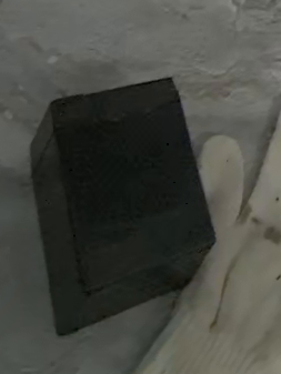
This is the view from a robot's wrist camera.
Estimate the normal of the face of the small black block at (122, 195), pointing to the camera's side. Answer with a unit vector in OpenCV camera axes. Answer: [0.19, -0.45, -0.87]
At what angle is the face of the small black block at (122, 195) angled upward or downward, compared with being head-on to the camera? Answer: 27 degrees up.
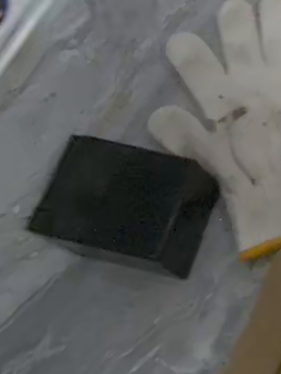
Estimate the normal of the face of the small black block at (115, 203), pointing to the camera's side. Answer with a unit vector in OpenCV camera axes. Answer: [-0.49, -0.26, -0.83]
